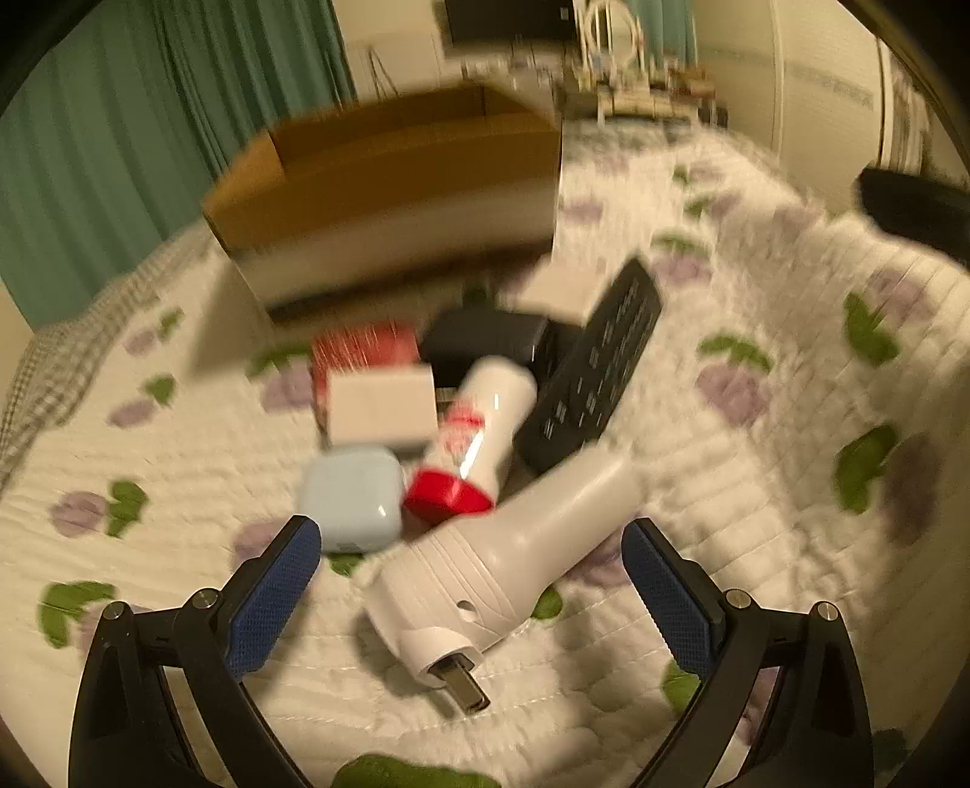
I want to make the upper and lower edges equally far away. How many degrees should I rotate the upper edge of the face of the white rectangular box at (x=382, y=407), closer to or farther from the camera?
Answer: Turn it closer to the camera by 20°.
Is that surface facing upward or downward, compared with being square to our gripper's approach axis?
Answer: Upward.
